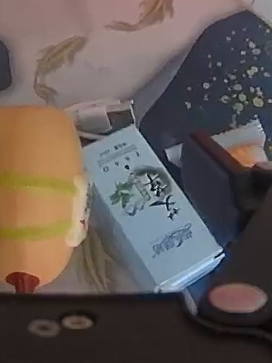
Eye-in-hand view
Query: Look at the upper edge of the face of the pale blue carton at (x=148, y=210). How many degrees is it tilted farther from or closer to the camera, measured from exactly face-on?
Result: Farther from the camera by 24 deg.
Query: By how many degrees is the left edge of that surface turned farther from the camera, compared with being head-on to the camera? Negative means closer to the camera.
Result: -7
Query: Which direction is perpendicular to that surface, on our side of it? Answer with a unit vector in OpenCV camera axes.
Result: (0.09, -0.45, -0.89)
